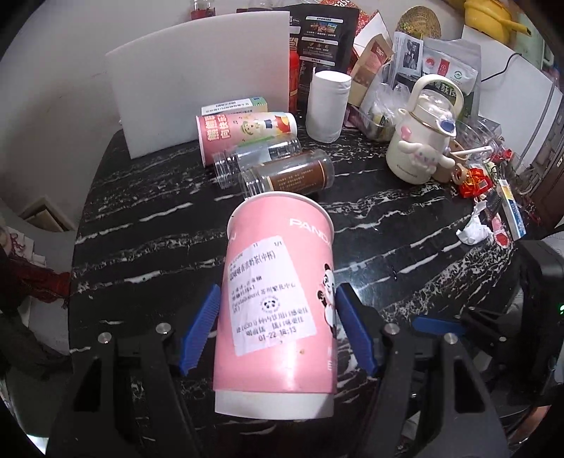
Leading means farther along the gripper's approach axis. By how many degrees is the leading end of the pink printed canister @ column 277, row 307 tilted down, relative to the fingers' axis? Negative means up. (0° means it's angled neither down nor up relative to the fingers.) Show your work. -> Ends: upper column 283, row 191; lower column 270, row 419
Axis, lower to upper (right, down, forward): x=0.04, y=-0.73, z=0.69
Fingers: x=-0.03, y=-0.28, z=0.96
Result: -30
